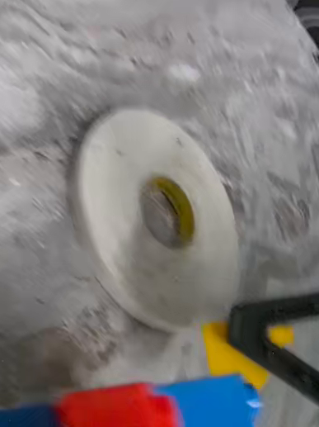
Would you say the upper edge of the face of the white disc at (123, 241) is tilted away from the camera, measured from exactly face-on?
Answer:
Yes
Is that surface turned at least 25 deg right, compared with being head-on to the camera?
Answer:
Yes
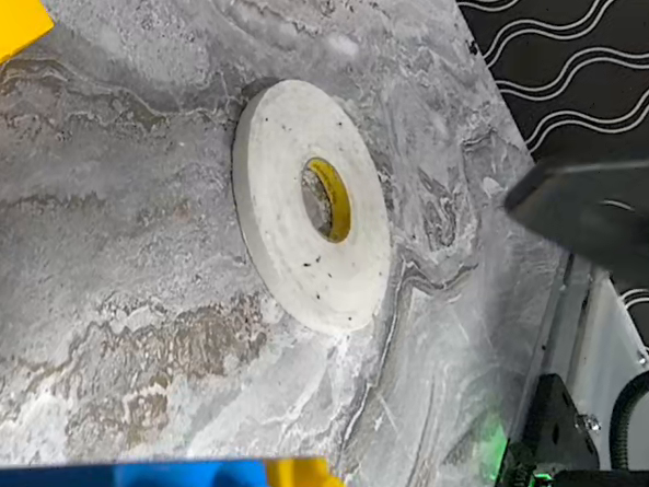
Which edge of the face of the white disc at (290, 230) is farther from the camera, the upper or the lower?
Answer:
The upper edge
